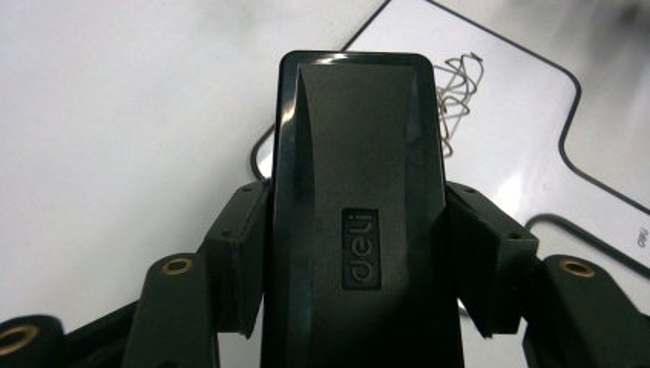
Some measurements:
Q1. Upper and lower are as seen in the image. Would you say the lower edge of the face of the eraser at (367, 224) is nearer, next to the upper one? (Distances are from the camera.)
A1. yes

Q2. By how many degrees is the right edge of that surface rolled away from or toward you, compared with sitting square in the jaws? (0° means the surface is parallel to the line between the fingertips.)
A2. 2 degrees away from me

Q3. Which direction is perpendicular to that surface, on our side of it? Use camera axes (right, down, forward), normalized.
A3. x=0.03, y=-0.30, z=-0.95

